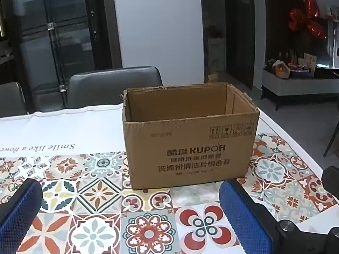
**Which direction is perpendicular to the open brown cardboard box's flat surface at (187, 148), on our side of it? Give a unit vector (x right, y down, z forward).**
[0.13, 0.52, -0.84]

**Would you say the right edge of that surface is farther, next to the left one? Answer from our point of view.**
yes

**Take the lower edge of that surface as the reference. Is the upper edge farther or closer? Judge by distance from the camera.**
closer

